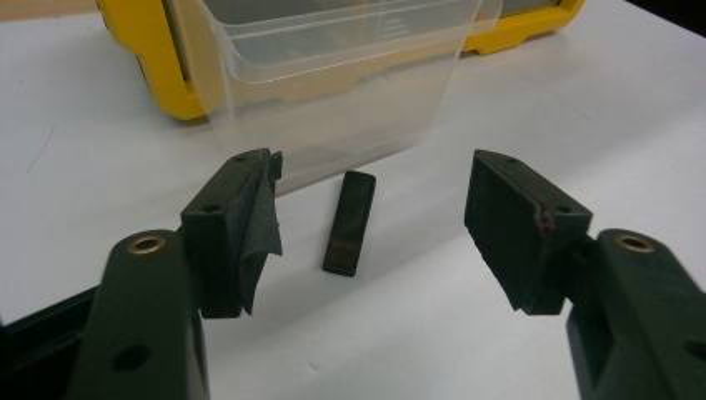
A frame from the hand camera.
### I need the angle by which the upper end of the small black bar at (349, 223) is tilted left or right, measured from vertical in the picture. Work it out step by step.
Ends: upper (362, 173); lower (336, 274)
Result: 14° right.

